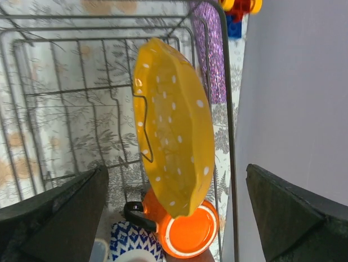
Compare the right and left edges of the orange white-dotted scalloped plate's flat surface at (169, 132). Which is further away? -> the left edge
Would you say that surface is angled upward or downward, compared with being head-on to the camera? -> downward
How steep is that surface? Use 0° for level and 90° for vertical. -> 87°
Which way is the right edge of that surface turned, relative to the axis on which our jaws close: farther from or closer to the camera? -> closer to the camera
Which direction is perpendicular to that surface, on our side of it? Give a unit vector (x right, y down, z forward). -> [-0.91, 0.17, -0.39]
